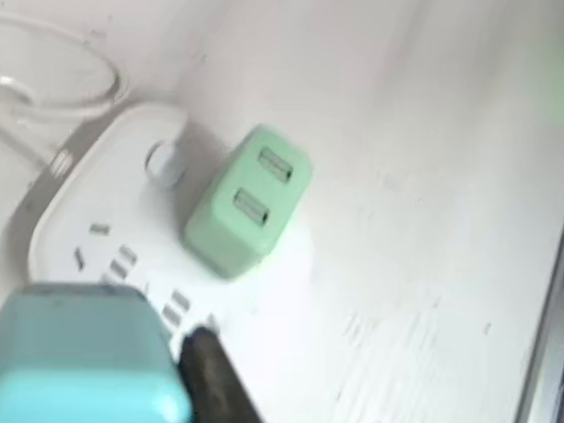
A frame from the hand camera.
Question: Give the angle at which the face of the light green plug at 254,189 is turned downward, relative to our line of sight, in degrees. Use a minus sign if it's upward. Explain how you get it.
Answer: Normal (right, down, forward): [0.30, -0.29, -0.91]
Result: -19

